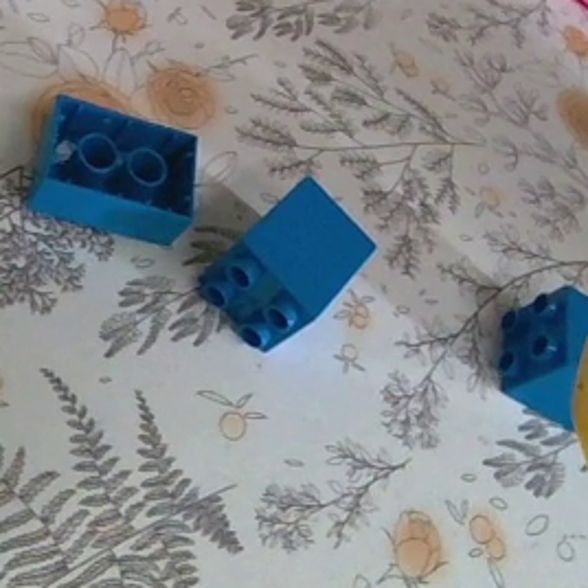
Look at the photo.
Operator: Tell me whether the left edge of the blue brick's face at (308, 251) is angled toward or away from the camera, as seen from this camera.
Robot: toward the camera
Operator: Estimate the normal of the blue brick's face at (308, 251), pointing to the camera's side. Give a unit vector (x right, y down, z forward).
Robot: x=0.48, y=-0.36, z=-0.80
